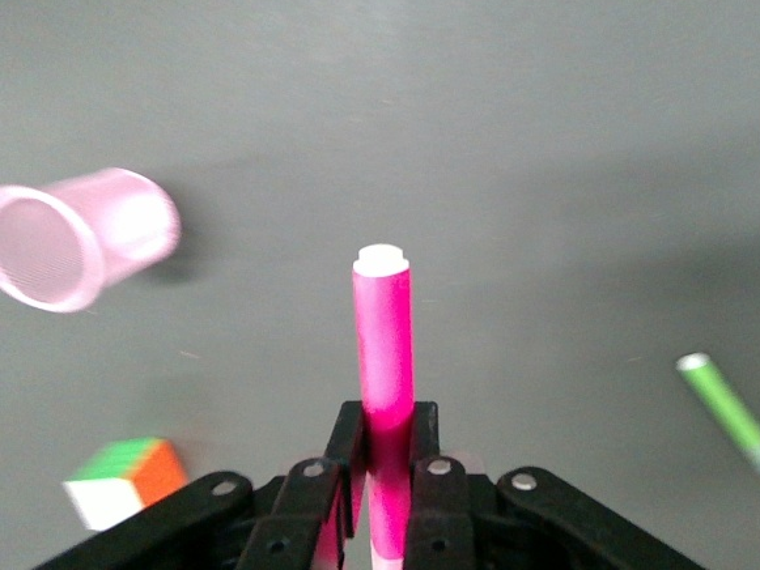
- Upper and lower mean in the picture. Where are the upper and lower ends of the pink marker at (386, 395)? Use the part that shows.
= (380, 244) and (393, 569)
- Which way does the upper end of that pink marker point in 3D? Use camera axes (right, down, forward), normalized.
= (-0.04, -0.94, -0.34)
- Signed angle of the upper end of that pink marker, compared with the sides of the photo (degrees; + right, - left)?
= -2
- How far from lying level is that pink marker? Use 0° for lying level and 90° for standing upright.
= 2°.
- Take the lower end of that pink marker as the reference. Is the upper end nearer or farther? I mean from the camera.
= Nearer.
